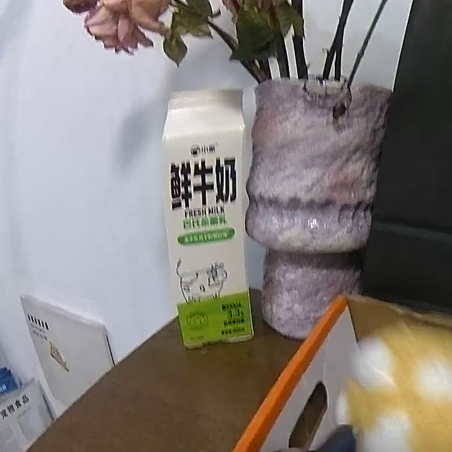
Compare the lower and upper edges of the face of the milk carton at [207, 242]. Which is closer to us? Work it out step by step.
Normal (right, down, forward): (0.04, 0.24, -0.97)
Result: Upper
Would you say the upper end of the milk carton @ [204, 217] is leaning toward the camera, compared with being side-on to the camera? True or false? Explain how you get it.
Ends: upper [206, 90]; lower [218, 344]
Axis, lower to upper (right, down, forward): (-0.07, -0.97, -0.23)
Result: True
